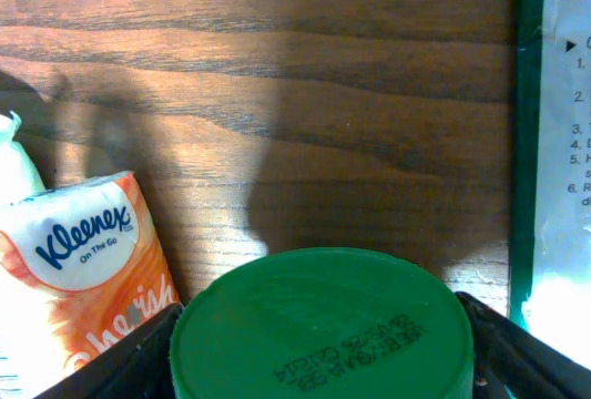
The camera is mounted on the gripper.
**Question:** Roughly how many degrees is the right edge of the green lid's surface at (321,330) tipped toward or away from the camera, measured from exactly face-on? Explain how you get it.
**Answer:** Normal (right, down, forward): (-0.08, -0.86, -0.50)
Result: Toward by 3 deg

